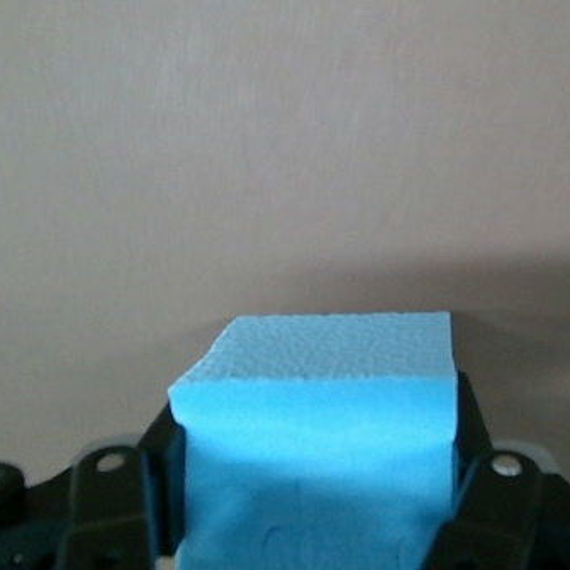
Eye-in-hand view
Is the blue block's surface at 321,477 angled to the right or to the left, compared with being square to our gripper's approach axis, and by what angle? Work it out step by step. Normal (right, down, forward): x=-0.20, y=0.09, z=-0.98
Fingers: x=0.12, y=-0.29, z=0.95
Result: 4 degrees to the left.
